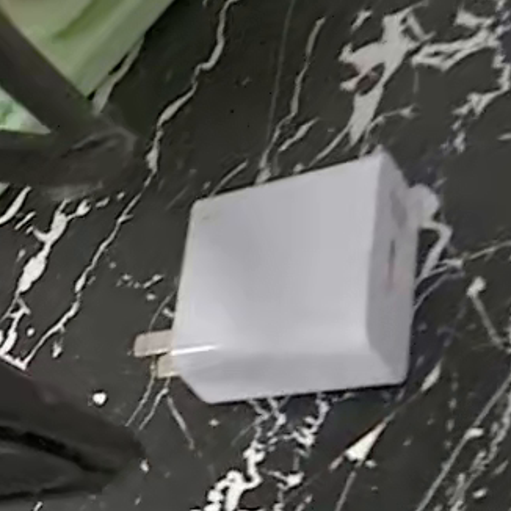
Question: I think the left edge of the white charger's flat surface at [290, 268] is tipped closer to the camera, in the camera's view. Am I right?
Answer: no

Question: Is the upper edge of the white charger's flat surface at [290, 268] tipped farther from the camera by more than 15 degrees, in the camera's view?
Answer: yes

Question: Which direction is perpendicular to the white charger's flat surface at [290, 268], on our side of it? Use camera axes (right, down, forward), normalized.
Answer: (-0.43, -0.51, -0.74)

